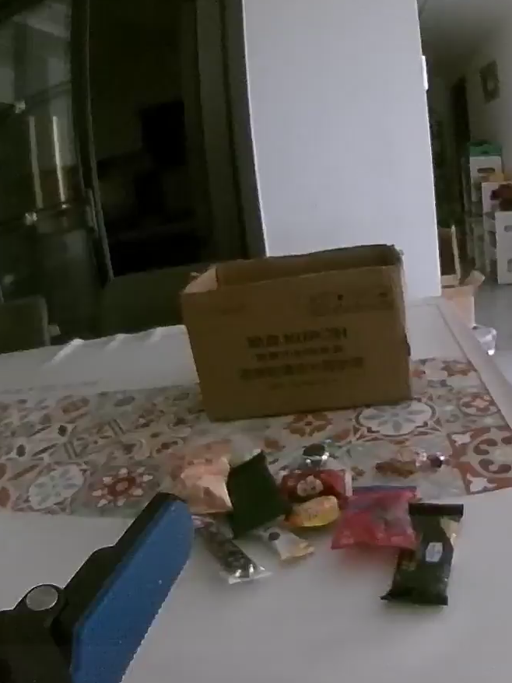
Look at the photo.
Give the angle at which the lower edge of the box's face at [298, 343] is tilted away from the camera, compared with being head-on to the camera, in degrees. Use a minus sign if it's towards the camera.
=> 22
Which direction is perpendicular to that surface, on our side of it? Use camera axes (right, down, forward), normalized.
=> [-0.18, 0.37, -0.91]
